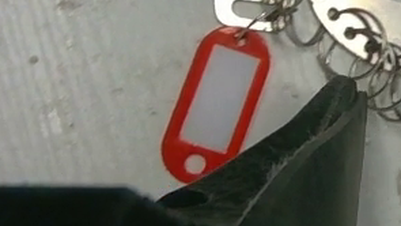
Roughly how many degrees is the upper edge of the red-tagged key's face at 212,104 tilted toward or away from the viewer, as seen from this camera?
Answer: 2° toward.
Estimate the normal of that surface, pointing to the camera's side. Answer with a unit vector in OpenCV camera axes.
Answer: x=-0.01, y=0.05, z=-1.00
